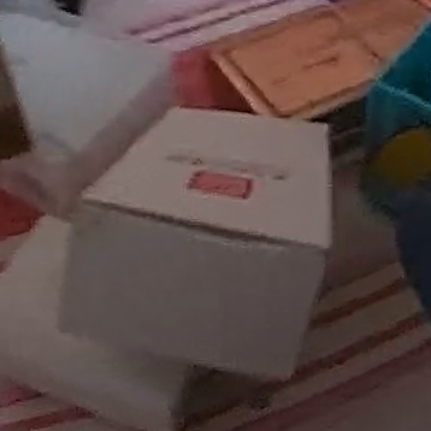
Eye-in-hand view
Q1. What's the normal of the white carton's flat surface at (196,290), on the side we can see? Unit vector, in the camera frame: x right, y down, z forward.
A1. x=-0.10, y=0.39, z=-0.92

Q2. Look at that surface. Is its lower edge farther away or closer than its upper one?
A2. farther away

